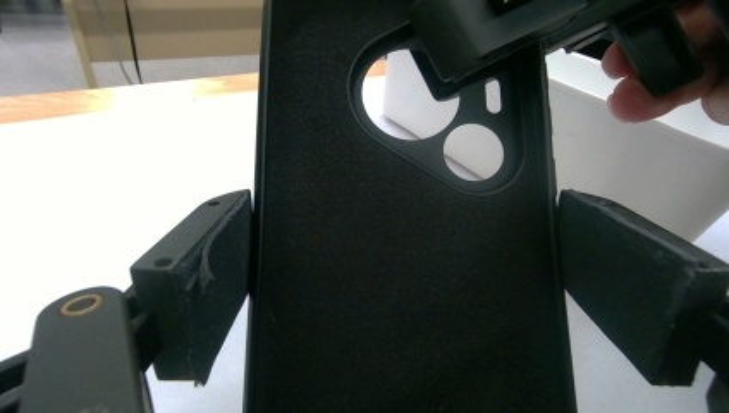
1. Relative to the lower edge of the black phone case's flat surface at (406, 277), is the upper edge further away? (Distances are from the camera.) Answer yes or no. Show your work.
Normal (right, down, forward): (0.03, -0.33, -0.94)
Result: Yes
